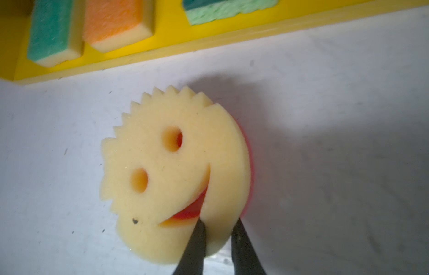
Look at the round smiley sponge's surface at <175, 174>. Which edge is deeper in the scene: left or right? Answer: The left edge.
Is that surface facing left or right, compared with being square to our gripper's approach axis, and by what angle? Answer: 24 deg left.
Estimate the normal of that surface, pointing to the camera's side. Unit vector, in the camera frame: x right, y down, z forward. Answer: (-0.36, -0.10, -0.93)
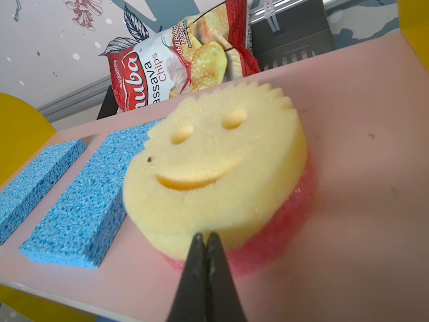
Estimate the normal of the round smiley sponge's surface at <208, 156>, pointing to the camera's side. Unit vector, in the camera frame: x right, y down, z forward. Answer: (-0.36, -0.67, -0.65)
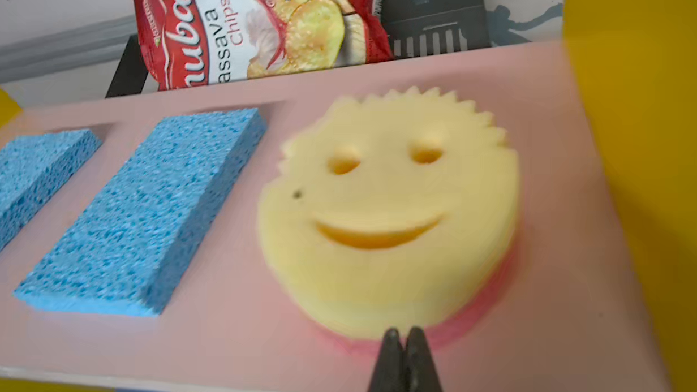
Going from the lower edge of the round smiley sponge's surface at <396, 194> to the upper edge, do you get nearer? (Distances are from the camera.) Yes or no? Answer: No.
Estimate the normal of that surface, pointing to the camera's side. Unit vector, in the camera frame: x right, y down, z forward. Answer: (-0.30, -0.59, -0.75)
